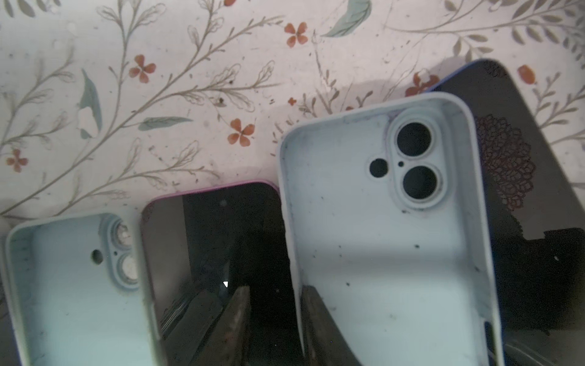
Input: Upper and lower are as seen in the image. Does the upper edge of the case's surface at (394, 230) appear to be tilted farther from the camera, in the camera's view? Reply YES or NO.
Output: NO
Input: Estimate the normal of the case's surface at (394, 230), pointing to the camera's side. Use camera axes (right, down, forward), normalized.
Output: [-0.08, 0.07, -0.99]
